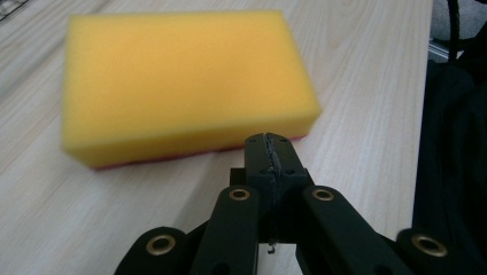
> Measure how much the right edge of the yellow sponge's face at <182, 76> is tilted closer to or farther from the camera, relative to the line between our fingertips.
Farther by 8 deg.
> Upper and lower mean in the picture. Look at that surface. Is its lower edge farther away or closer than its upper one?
Closer.
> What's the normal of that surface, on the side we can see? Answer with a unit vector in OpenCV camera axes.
x=0.14, y=-0.40, z=-0.90
